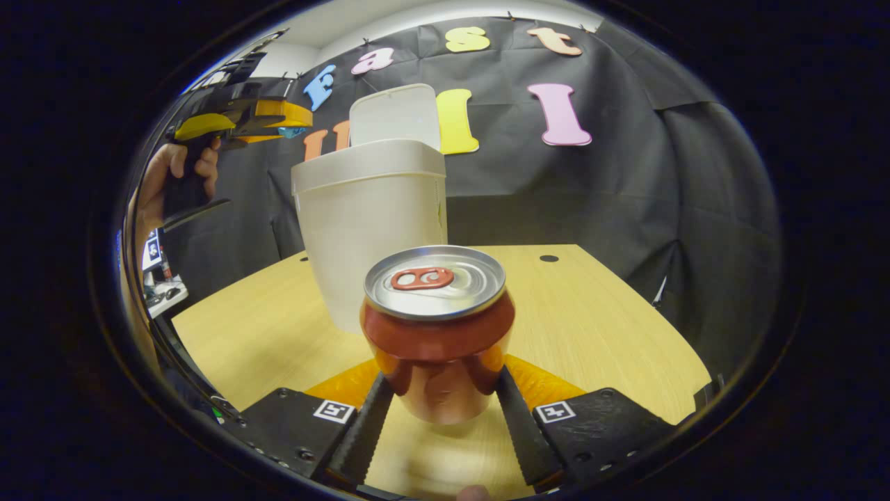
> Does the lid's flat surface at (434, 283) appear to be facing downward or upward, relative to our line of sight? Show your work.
Normal (right, down, forward): [-0.06, -0.85, -0.52]
Result: Upward.
